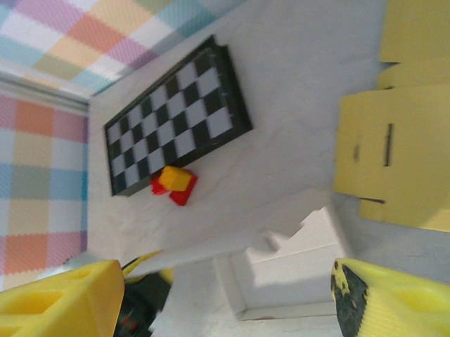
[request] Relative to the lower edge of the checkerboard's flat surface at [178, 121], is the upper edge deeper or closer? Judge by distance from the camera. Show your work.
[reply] Normal (right, down, forward): x=-0.59, y=-0.11, z=-0.80
Result: Deeper.
